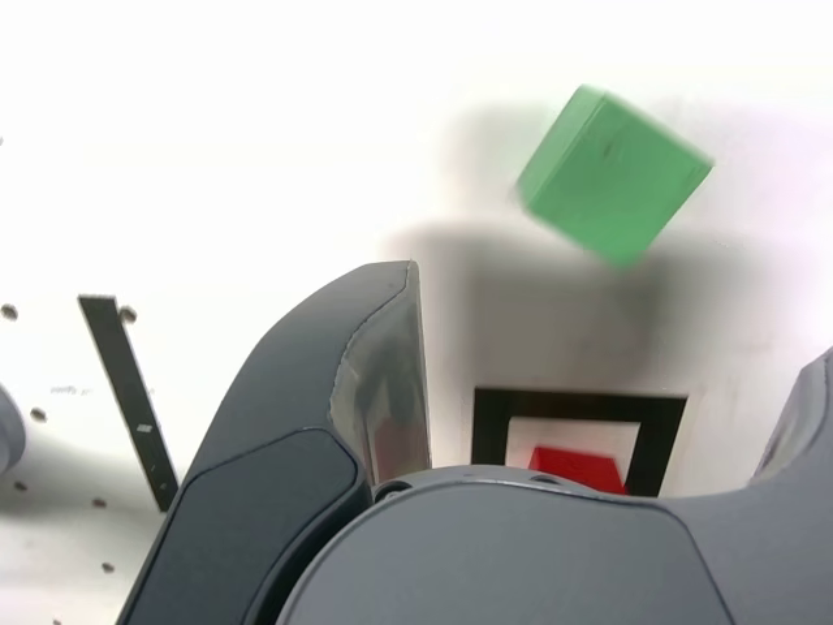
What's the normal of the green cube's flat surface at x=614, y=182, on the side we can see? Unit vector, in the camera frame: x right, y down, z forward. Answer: x=-0.11, y=0.45, z=-0.89
